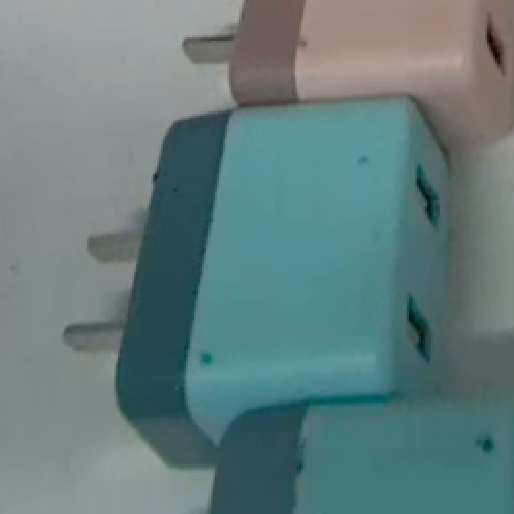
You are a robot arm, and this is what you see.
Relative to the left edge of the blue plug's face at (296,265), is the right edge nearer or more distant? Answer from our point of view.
nearer
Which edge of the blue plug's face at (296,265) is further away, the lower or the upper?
the upper edge
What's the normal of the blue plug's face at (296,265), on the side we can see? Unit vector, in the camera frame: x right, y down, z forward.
(-0.33, -0.40, -0.85)
